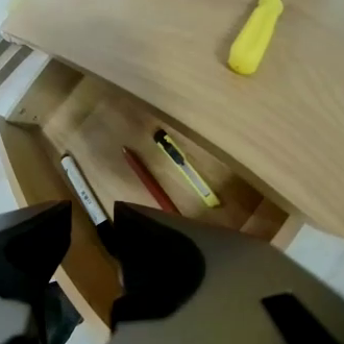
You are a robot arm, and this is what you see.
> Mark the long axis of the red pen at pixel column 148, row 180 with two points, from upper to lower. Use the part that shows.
column 123, row 146 and column 175, row 216
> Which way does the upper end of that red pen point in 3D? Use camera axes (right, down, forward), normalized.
x=-0.64, y=-0.76, z=0.11
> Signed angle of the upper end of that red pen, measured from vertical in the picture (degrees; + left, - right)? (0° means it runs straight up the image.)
37
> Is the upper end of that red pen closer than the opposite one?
no
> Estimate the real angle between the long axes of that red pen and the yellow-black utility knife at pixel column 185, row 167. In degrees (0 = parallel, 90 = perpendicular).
7°
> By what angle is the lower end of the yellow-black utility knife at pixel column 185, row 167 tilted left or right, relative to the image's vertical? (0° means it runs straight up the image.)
right by 39°
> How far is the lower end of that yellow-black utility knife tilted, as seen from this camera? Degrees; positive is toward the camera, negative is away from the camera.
-3
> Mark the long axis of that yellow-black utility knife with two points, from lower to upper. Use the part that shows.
column 216, row 206 and column 155, row 131
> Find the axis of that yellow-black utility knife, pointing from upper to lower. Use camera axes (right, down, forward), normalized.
x=0.62, y=0.79, z=0.02
